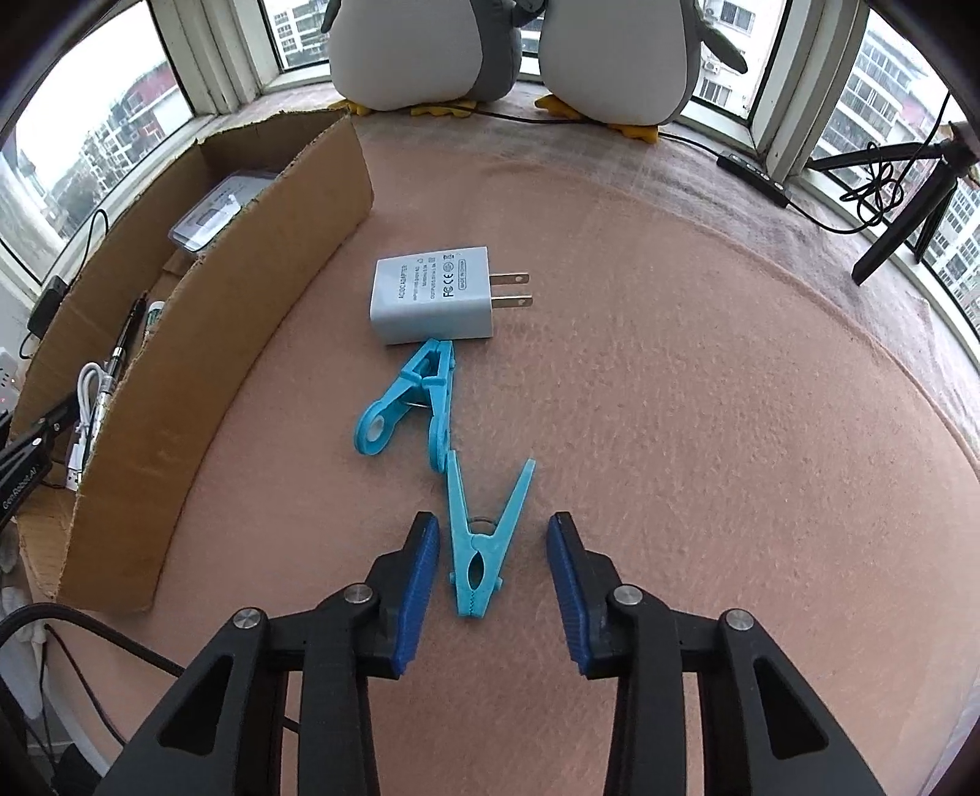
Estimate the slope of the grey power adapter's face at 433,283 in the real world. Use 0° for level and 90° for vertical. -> 1°
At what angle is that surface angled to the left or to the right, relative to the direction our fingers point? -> to the left by 2°
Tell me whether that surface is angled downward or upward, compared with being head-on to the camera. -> upward
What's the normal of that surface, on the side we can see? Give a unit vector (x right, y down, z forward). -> x=-0.03, y=-0.40, z=-0.92
